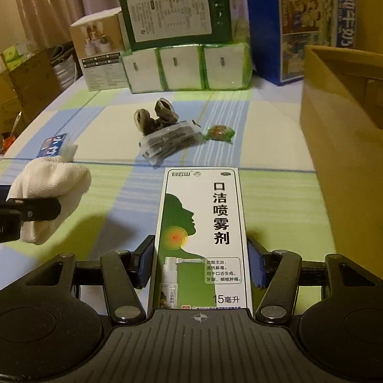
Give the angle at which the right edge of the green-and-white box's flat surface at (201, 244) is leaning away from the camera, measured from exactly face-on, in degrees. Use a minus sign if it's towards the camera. -2
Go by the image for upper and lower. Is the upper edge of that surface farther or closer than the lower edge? Farther
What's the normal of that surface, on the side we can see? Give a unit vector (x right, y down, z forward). [-0.06, -0.65, -0.76]
